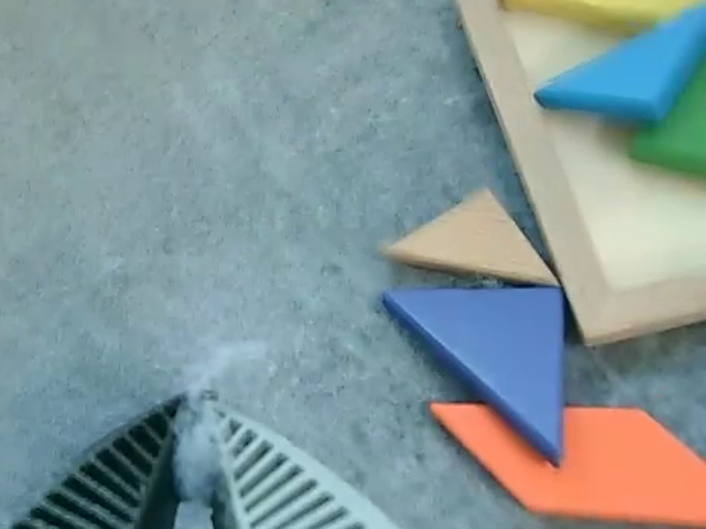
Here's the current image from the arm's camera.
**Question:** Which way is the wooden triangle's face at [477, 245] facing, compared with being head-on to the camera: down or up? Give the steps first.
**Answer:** Normal (right, down, forward): [-0.28, -0.33, -0.90]
Result: up

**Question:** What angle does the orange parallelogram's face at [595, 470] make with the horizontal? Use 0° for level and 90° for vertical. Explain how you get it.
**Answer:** Normal (right, down, forward): [-0.28, -0.38, -0.88]
Up: [-0.29, -0.36, -0.89]
Result: 2 deg

